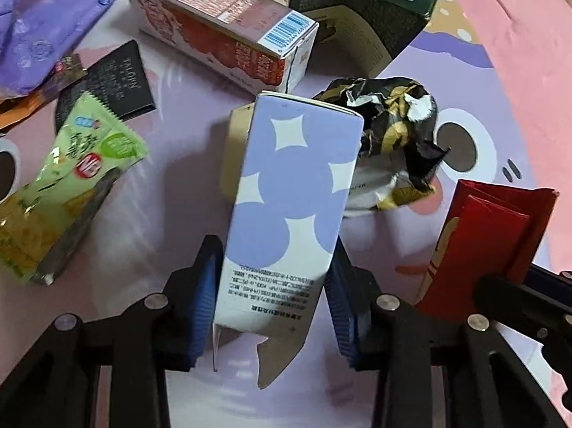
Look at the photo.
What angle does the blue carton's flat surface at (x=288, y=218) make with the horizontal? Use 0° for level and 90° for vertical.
26 degrees
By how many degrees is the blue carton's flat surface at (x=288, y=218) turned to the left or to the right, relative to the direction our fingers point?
4 degrees to the left
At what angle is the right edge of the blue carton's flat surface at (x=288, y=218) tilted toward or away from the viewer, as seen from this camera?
1 degree away from the viewer
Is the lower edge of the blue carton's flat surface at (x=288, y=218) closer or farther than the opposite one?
Farther
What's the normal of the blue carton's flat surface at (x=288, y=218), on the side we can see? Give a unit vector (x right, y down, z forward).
x=0.01, y=0.24, z=-0.97
